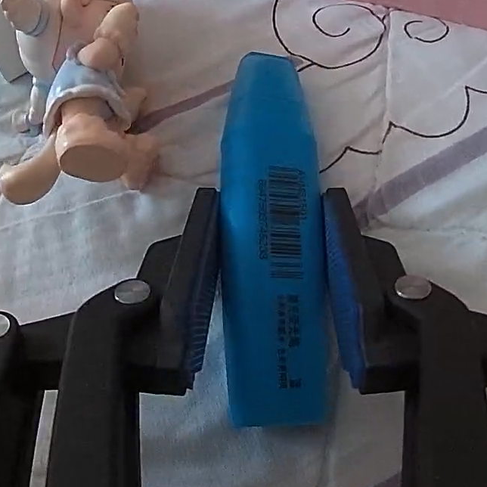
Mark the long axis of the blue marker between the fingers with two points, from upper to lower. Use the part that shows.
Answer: (270, 53) and (272, 426)
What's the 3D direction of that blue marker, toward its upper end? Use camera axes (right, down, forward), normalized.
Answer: (0.01, -0.98, 0.20)
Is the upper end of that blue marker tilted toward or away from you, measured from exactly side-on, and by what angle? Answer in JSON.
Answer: {"direction": "away", "degrees": 14}
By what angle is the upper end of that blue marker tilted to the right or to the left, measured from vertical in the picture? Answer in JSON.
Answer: {"direction": "none", "degrees": 0}
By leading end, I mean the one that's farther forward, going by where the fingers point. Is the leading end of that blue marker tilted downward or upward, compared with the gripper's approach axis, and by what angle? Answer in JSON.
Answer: {"direction": "up", "degrees": 44}
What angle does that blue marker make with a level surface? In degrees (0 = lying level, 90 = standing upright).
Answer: 9 degrees.
